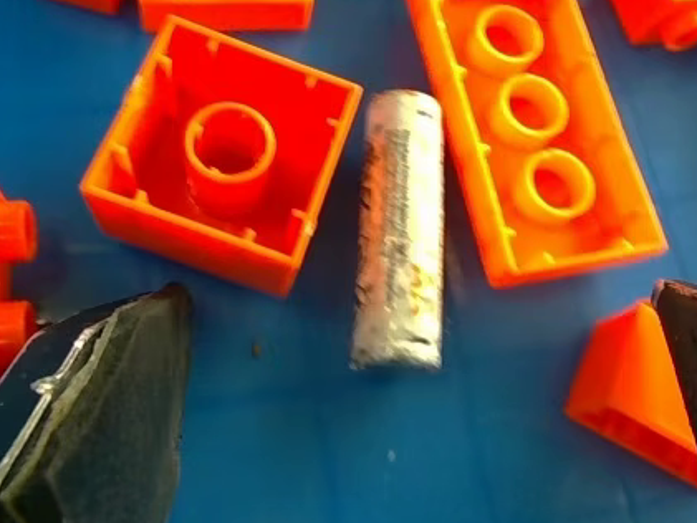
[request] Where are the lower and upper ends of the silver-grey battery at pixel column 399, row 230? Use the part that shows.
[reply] column 393, row 370 and column 406, row 90
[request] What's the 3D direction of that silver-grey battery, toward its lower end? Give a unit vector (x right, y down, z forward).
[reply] x=-0.07, y=0.95, z=-0.30
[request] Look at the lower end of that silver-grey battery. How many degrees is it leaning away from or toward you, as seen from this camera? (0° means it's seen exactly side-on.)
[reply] toward me by 22°
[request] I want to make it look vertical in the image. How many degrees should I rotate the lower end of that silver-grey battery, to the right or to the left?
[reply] turn it to the right by 3°
